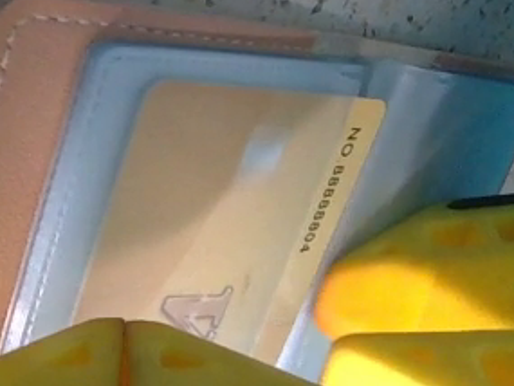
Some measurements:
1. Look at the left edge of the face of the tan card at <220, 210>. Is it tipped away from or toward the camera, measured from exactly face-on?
toward the camera
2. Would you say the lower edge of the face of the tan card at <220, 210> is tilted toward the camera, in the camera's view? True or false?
false
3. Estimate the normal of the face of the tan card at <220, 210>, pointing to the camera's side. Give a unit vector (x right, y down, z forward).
(0.67, 0.48, -0.56)
